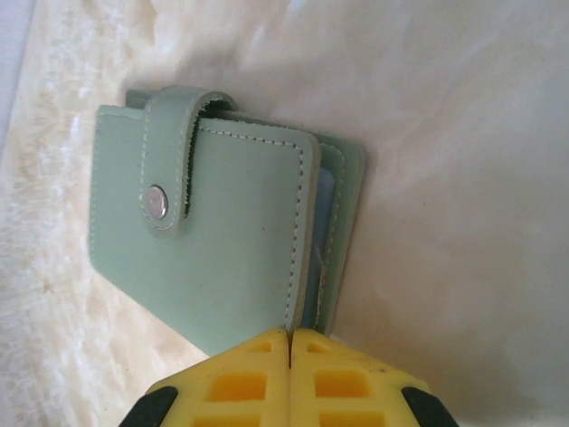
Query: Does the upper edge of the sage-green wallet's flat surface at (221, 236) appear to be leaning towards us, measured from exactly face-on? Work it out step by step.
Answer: Normal (right, down, forward): (-0.61, 0.15, -0.77)
Result: Yes
